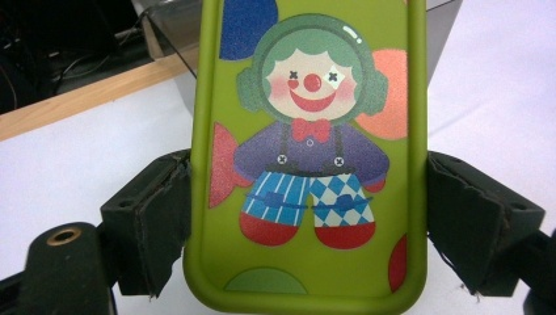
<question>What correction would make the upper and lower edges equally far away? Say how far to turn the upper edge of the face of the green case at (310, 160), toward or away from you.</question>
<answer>Turn it toward me by 4°</answer>
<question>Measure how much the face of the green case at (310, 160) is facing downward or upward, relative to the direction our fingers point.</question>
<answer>Up by 23°</answer>
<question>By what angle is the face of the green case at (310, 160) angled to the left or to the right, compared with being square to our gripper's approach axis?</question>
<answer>Left by 1°</answer>
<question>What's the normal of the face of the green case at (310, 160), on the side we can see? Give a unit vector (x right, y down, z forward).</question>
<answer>(-0.02, -0.09, -1.00)</answer>
